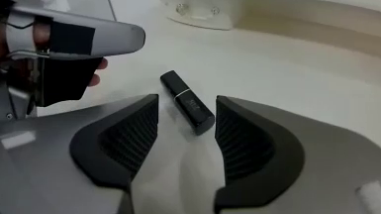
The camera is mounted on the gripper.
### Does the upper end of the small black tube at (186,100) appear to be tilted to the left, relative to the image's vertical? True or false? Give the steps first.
Ends: upper (166,72); lower (209,128)
Result: True

